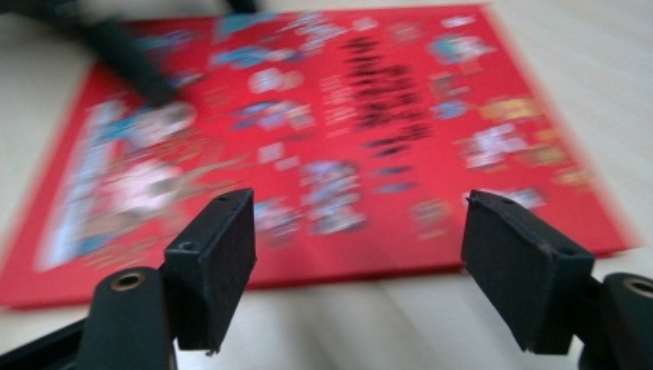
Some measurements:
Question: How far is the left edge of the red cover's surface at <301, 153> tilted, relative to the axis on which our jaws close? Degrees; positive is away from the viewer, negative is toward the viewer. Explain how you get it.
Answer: Normal (right, down, forward): [0.01, -0.51, -0.86]
Line between the fingertips: [1.00, 0.01, 0.01]
Result: 0

